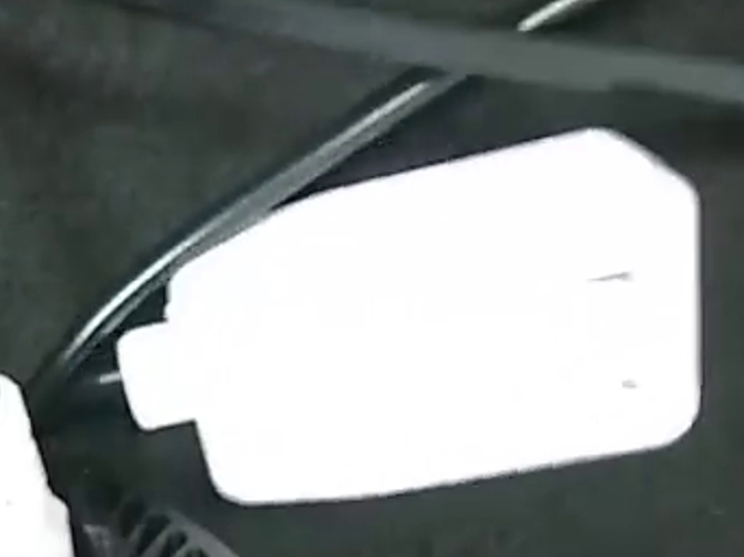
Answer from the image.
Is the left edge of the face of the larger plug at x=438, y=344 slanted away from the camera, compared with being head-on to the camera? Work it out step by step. Normal (right, down, forward): x=0.21, y=0.23, z=-0.95
Result: no
